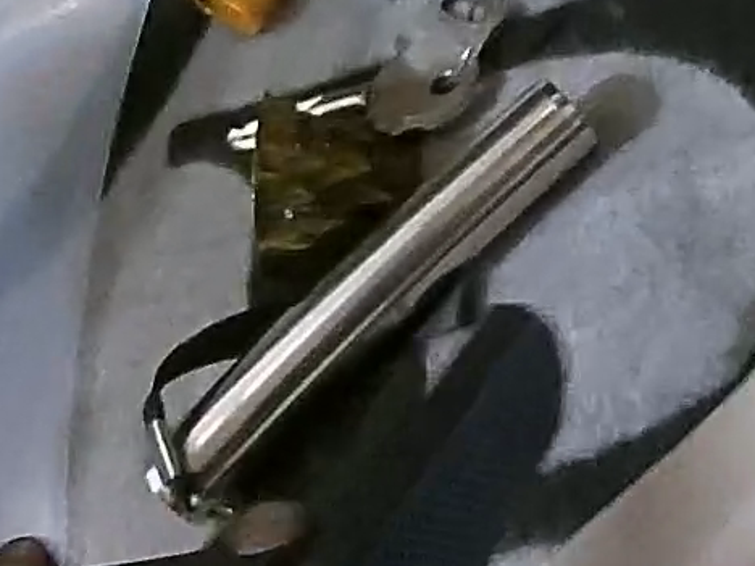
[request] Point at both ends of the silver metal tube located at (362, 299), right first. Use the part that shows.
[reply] (578, 108) and (160, 495)
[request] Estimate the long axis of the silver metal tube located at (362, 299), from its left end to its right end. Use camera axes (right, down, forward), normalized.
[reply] [0.75, -0.66, 0.02]
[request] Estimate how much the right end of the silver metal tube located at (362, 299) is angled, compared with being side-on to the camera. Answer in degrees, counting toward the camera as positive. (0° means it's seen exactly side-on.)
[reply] 0
